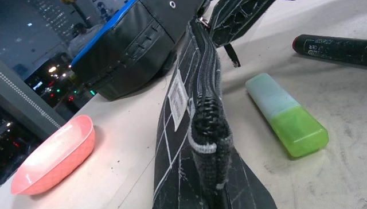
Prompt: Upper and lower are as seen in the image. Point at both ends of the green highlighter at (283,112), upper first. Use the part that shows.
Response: (253,75) and (315,152)

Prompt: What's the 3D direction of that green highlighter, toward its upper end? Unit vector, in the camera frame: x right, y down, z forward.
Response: (-0.04, -0.46, 0.89)

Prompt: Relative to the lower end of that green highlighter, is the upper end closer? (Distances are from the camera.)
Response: no

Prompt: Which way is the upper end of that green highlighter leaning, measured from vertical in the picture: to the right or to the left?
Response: to the left

